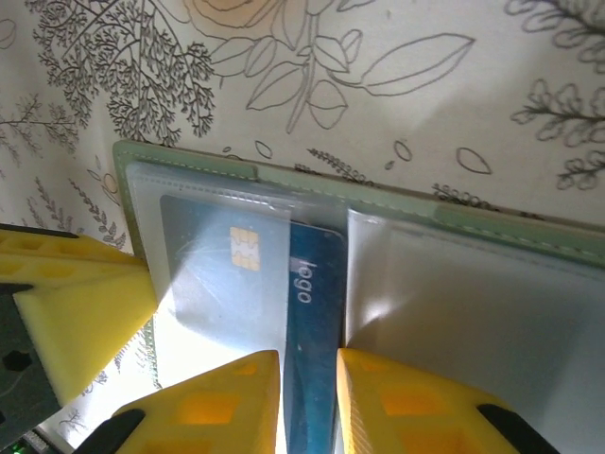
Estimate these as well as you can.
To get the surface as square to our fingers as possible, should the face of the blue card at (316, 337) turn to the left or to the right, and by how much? turn it right by 23 degrees
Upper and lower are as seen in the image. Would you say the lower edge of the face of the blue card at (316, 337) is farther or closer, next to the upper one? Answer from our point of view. farther
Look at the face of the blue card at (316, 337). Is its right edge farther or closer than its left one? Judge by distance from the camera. closer
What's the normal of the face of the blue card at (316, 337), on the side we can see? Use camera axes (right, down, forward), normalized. x=-0.39, y=0.33, z=-0.86
